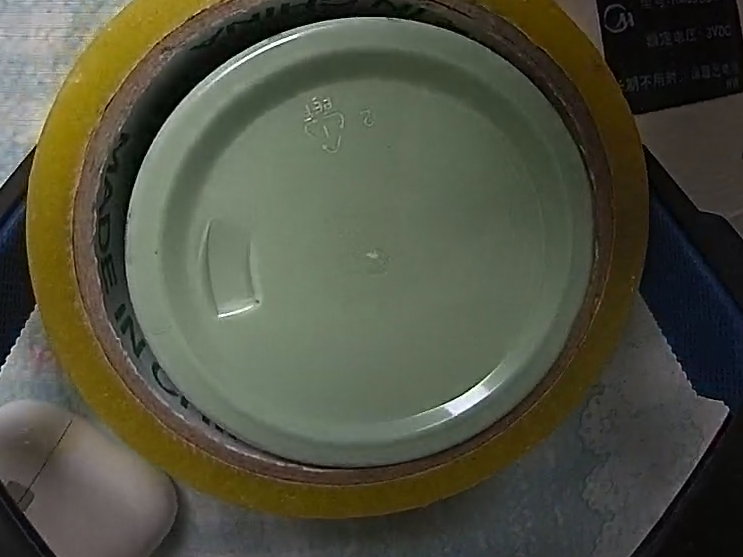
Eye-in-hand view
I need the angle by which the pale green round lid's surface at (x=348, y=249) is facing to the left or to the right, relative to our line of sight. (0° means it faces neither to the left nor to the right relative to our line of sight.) Right by 7 degrees
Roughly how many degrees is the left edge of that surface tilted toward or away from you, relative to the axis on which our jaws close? Toward by 6 degrees
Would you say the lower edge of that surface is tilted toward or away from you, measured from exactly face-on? Away
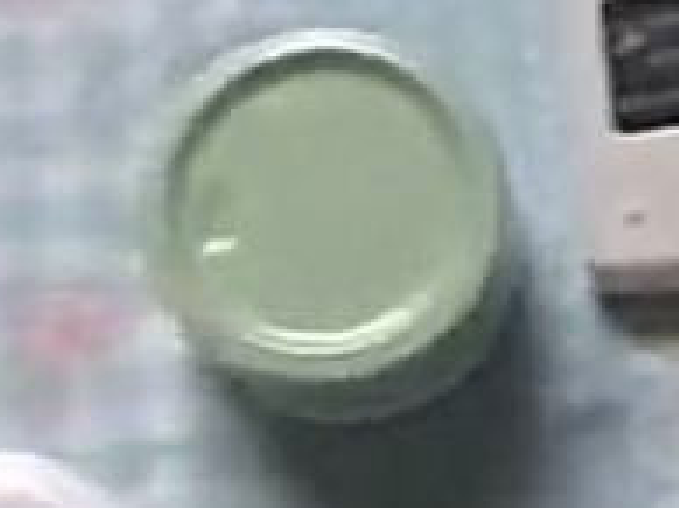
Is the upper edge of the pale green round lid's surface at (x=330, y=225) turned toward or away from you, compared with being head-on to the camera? Away
